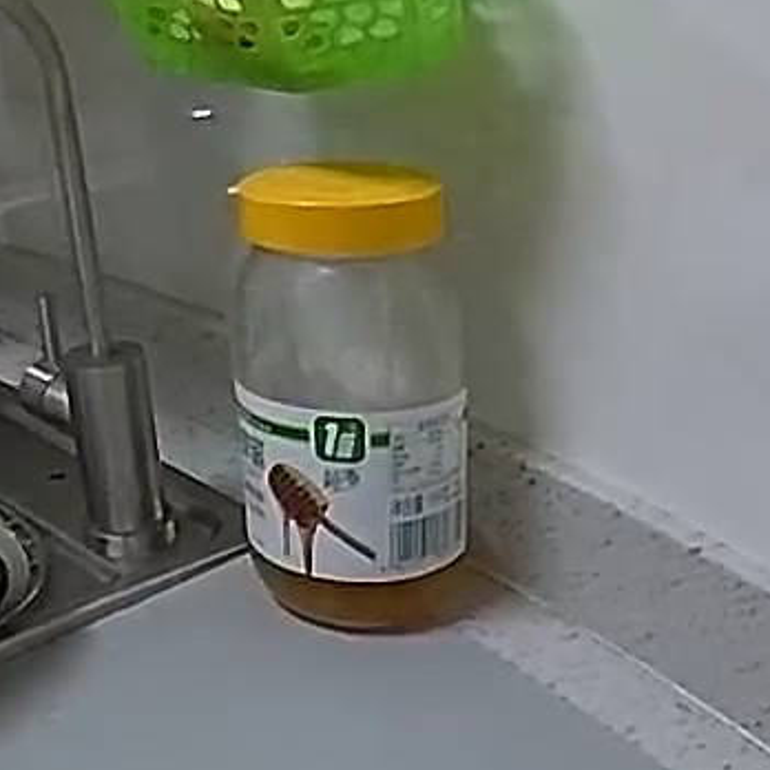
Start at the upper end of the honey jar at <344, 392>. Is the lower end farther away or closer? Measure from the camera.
farther away

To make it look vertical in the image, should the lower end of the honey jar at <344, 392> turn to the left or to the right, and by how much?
turn it 2° left

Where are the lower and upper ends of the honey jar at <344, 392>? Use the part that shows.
<348, 624> and <334, 162>

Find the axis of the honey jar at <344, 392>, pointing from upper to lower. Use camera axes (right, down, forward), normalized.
[-0.01, 0.97, 0.25]

